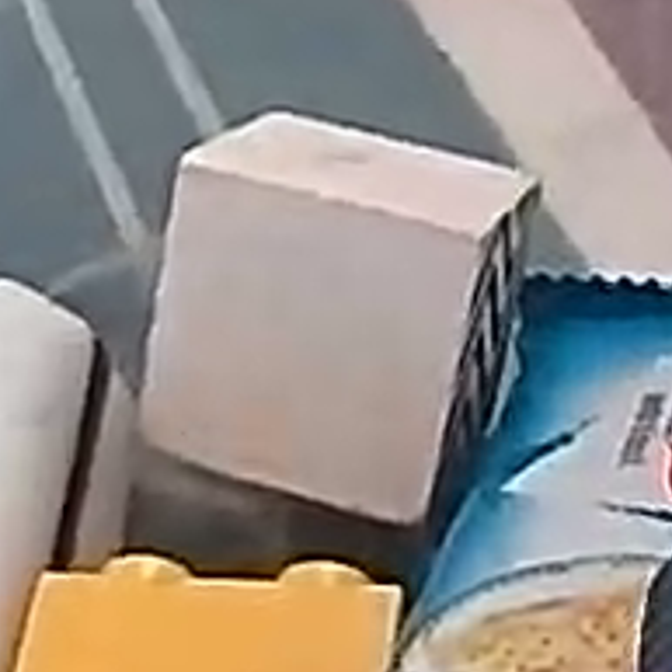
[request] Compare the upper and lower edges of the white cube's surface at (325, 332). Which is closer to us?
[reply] the upper edge
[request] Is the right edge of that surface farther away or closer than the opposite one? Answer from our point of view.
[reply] closer
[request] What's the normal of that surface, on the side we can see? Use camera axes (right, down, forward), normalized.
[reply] [-0.35, 0.20, -0.92]
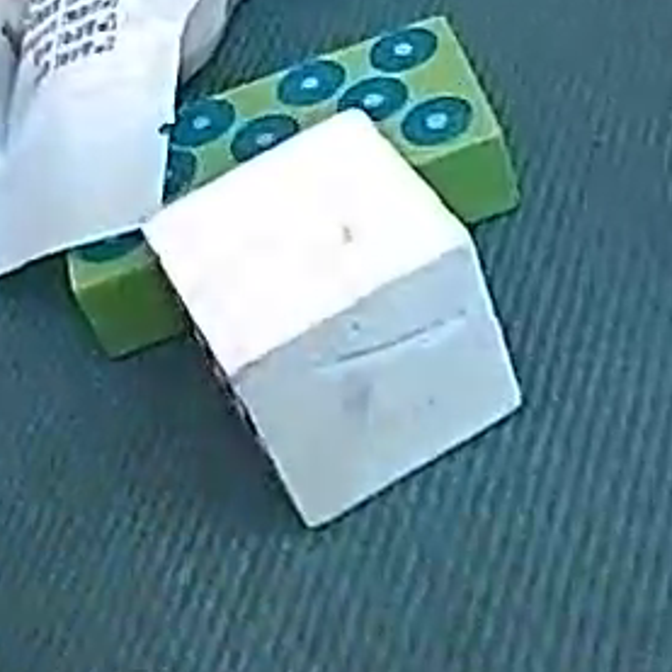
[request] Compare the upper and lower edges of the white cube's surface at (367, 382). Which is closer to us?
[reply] the upper edge
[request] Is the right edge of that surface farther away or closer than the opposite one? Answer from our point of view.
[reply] farther away
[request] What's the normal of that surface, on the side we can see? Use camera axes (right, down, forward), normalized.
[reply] [0.40, 0.58, -0.71]
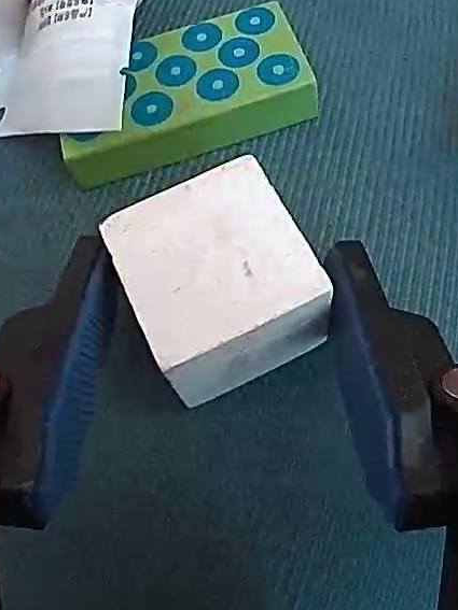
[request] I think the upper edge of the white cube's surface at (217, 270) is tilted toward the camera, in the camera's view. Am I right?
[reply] no
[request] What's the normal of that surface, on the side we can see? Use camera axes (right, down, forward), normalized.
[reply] [-0.08, -0.38, -0.92]
